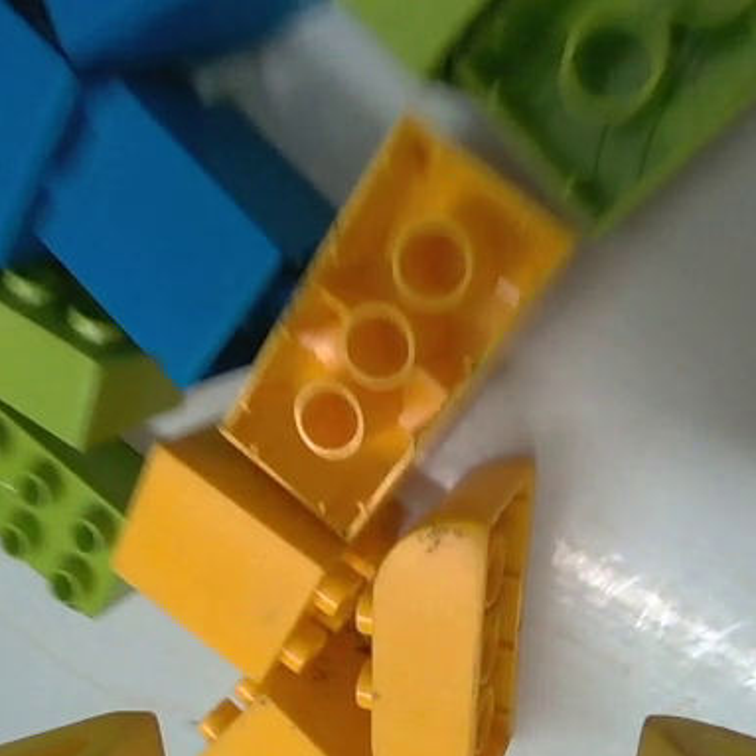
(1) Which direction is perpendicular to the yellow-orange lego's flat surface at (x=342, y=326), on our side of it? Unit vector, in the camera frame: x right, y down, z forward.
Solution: (-0.35, 0.22, -0.91)
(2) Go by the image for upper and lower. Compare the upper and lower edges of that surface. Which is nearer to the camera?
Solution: the upper edge
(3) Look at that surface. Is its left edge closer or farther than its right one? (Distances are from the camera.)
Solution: farther
